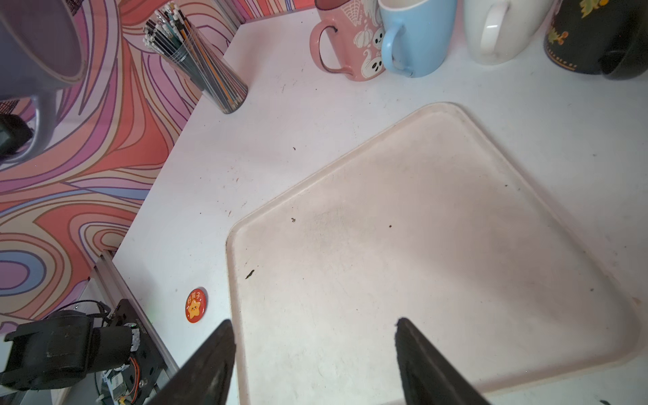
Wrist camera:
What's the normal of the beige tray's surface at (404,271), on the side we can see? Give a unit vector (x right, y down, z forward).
(-0.42, -0.34, -0.84)
